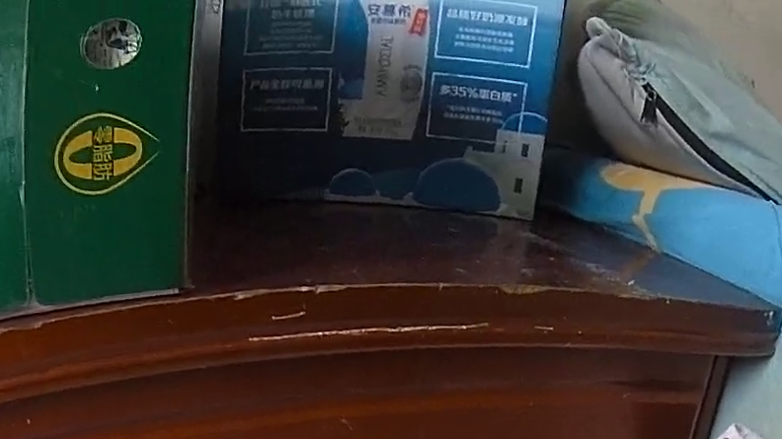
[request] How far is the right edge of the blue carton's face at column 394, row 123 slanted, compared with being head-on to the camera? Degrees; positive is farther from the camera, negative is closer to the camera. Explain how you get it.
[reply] Normal (right, down, forward): x=-0.12, y=0.14, z=-0.98
Result: -7
